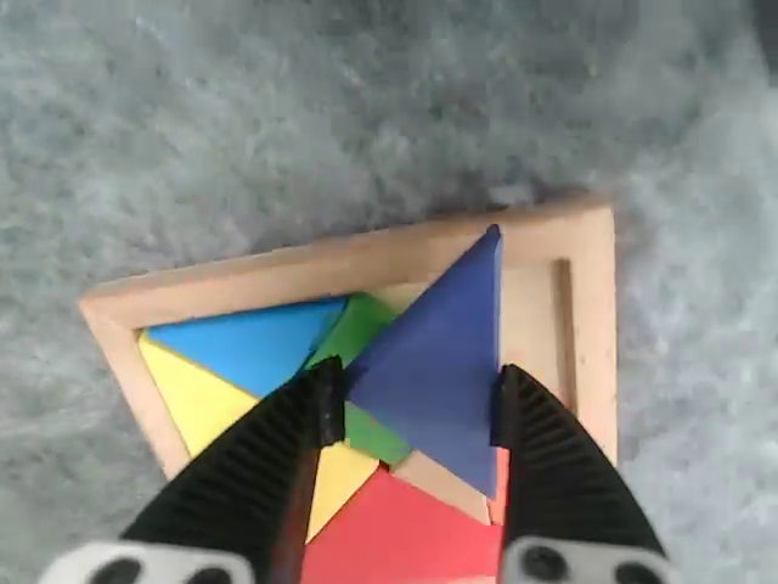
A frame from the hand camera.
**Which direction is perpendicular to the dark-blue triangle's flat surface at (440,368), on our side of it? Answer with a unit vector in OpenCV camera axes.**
x=-0.09, y=0.45, z=-0.89

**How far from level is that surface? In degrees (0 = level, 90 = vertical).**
8 deg

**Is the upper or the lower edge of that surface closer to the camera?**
the upper edge

